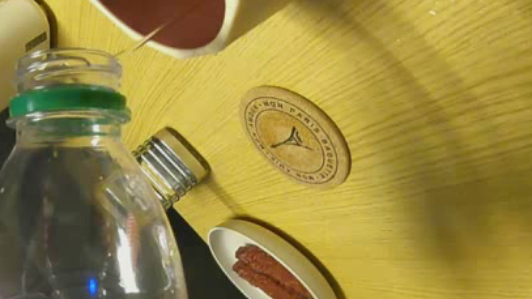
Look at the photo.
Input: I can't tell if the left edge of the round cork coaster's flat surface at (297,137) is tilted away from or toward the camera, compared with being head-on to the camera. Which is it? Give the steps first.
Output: Normal (right, down, forward): x=-0.63, y=0.60, z=-0.48
Result: away from the camera
